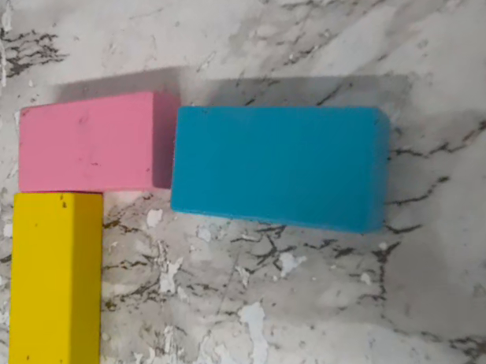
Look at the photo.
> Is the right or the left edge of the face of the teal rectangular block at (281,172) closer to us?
The right edge.
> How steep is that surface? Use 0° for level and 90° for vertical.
2 degrees.
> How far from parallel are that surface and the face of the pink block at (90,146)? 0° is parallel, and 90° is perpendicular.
1 degree.
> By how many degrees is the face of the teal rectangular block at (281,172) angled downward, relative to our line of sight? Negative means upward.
-6
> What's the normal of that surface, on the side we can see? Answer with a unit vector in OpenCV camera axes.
[-0.45, -0.08, -0.89]
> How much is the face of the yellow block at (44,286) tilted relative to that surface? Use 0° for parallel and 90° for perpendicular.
2 degrees.
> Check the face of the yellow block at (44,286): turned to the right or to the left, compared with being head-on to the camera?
To the left.
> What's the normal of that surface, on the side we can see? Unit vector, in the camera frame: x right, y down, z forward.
[-0.43, -0.06, -0.90]
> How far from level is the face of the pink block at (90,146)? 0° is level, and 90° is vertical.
1 degree.
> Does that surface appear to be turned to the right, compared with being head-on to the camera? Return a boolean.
False
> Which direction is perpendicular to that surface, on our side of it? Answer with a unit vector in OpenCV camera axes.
[-0.45, -0.06, -0.89]
